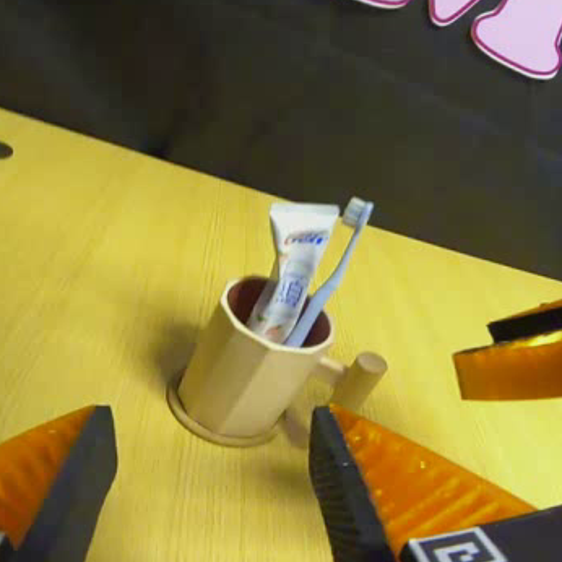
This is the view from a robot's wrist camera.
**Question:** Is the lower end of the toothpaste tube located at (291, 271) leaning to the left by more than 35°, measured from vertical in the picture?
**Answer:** No

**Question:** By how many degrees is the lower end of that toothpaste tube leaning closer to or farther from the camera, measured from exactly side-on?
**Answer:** Farther by 24°

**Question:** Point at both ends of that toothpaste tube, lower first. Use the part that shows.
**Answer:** (272, 341) and (308, 200)

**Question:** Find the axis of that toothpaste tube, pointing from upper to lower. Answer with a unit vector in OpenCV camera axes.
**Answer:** (-0.19, 0.88, 0.43)

